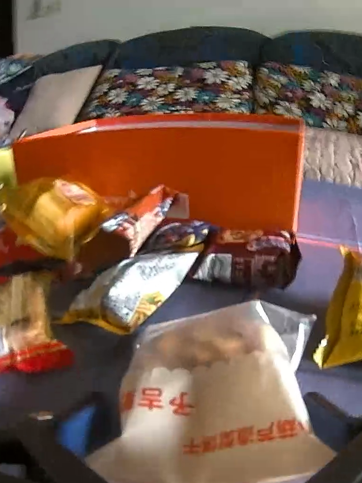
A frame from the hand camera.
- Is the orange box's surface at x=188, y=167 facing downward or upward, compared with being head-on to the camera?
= Downward
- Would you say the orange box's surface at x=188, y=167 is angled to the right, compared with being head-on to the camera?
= No
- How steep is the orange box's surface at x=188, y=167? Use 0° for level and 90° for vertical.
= 89°
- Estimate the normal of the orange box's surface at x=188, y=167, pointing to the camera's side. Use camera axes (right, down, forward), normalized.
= [-0.33, 0.41, -0.85]
